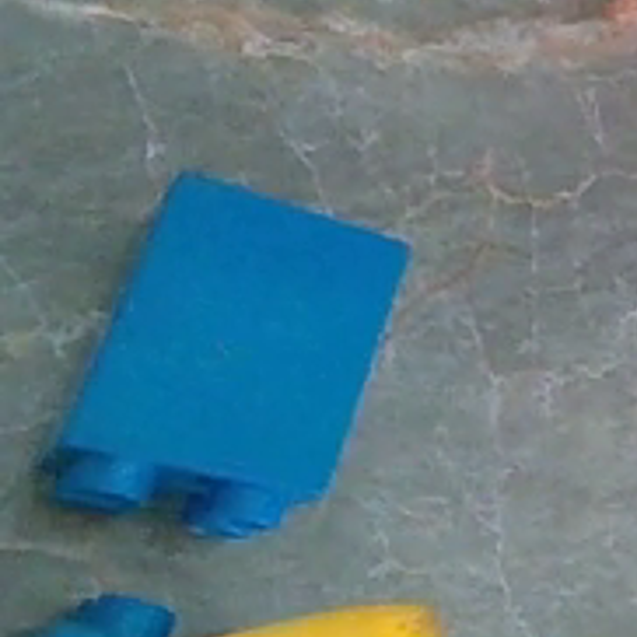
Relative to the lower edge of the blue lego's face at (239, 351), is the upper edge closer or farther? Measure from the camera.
Farther.
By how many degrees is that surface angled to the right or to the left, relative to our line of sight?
10° to the right.
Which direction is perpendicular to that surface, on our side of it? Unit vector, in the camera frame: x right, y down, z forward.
[0.22, -0.17, -0.96]
